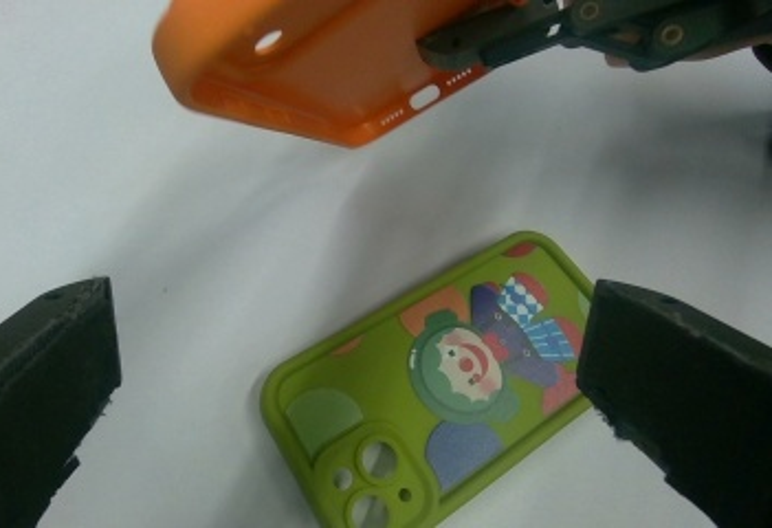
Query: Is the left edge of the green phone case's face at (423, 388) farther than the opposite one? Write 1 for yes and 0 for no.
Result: 0
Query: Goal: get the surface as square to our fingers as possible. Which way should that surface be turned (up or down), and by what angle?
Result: turn it 45° down
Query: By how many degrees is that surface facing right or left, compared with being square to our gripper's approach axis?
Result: 7° right
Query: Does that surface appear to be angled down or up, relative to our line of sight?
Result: up
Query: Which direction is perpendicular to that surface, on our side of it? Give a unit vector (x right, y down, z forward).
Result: (0.23, -0.46, -0.86)
